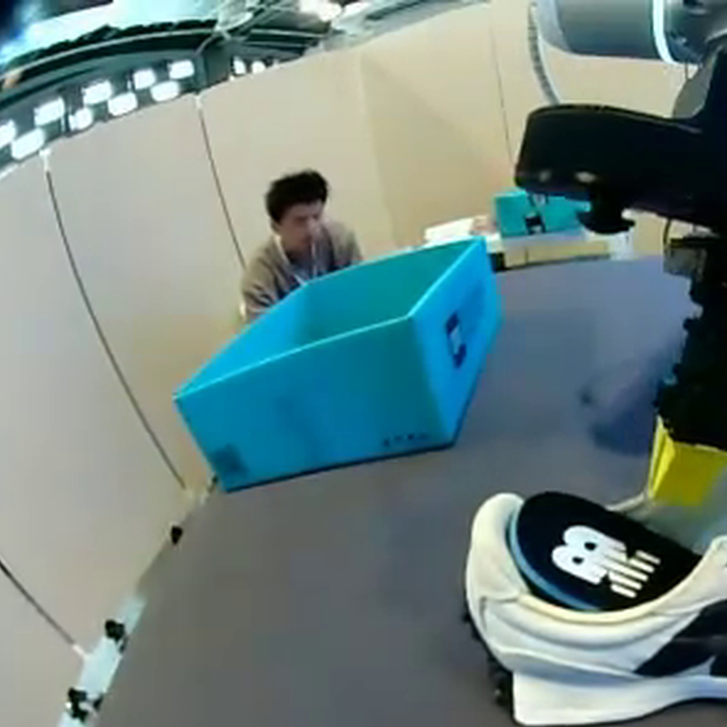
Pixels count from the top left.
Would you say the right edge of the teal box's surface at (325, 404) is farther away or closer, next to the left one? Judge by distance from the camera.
closer
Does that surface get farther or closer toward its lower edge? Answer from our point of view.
farther
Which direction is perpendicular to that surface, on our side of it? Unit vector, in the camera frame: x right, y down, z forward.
x=-0.31, y=0.45, z=-0.84
